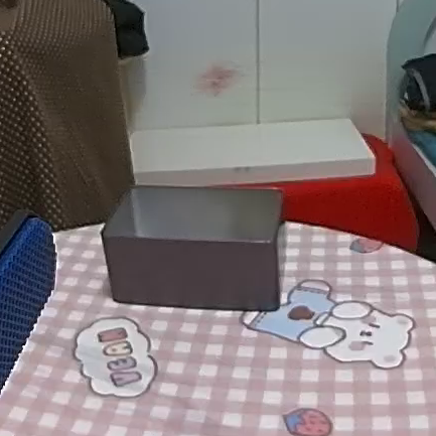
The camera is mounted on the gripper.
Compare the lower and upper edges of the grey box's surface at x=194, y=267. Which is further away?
lower

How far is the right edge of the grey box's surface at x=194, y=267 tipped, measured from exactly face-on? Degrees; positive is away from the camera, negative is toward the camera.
-13

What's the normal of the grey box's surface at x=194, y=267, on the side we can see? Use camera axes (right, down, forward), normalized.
[-0.15, 0.47, -0.87]

